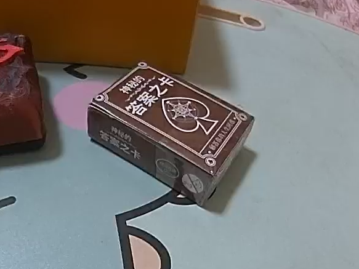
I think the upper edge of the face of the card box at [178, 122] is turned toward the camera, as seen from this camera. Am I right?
No
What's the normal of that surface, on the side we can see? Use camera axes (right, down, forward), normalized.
x=0.20, y=-0.67, z=-0.71
